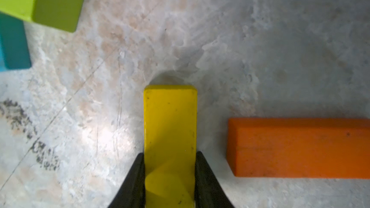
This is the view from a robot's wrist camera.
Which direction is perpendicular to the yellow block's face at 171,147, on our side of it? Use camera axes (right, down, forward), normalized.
(0.14, 0.23, -0.96)
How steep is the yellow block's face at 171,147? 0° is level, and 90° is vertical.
4 degrees
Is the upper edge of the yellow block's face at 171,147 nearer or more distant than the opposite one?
nearer
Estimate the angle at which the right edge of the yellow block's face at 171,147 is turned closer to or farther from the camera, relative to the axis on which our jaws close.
1 degree farther from the camera
